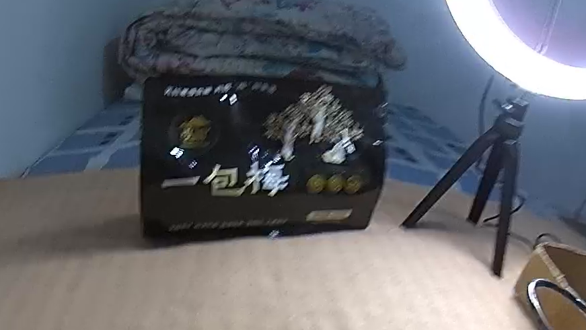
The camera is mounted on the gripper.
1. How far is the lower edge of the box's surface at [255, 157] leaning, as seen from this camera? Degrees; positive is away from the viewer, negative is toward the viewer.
-5
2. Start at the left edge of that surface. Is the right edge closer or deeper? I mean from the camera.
Deeper
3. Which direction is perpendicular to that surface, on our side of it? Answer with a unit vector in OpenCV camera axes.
x=0.39, y=-0.05, z=-0.92
